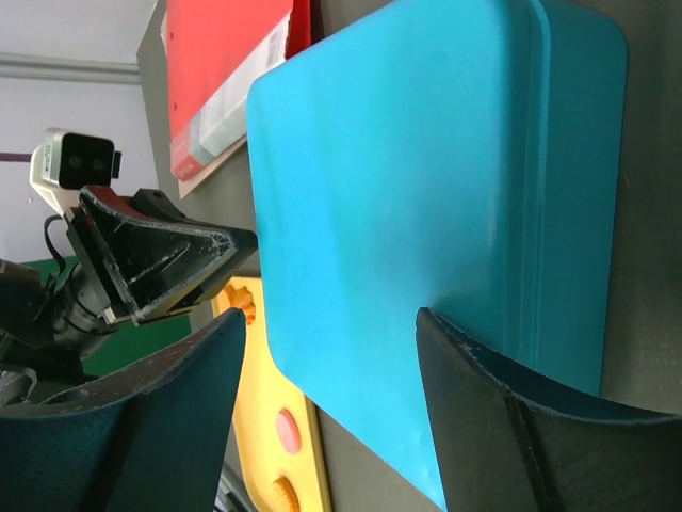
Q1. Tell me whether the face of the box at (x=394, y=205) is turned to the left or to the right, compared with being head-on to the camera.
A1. left

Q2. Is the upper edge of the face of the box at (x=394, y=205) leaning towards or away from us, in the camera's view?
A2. towards

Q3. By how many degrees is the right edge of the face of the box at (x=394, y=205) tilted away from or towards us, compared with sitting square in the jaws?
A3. 57 degrees towards

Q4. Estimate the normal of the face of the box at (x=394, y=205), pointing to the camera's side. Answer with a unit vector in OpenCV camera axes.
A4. x=-0.83, y=0.16, z=-0.53

